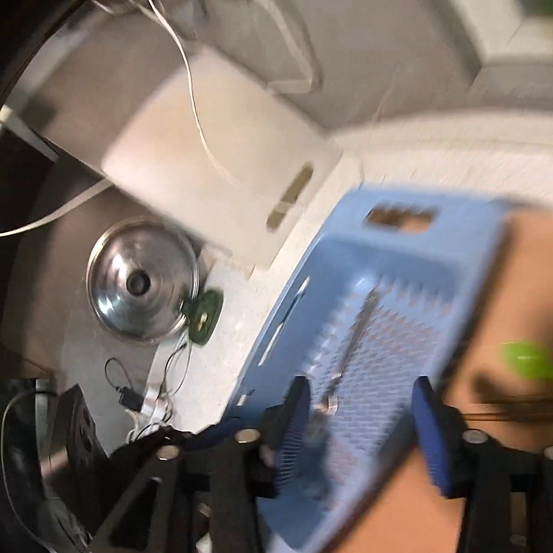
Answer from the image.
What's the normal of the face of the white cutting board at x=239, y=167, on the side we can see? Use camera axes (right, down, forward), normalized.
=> [0.34, 0.13, -0.93]
